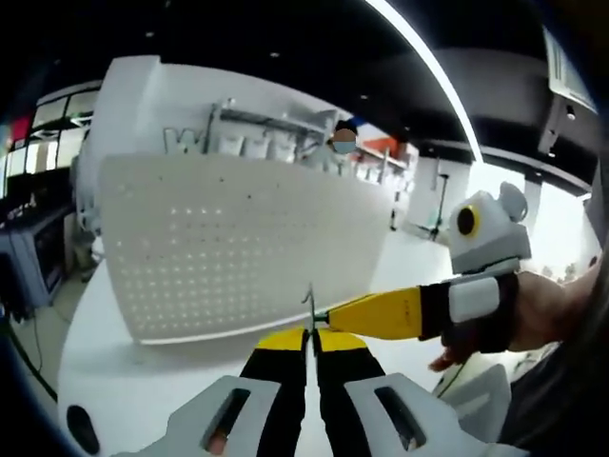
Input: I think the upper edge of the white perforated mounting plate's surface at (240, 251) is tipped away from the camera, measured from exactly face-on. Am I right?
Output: No.
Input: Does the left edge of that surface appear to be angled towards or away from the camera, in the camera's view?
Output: Towards.
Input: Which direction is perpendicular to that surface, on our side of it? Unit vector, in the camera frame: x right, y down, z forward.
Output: x=0.55, y=0.29, z=-0.78
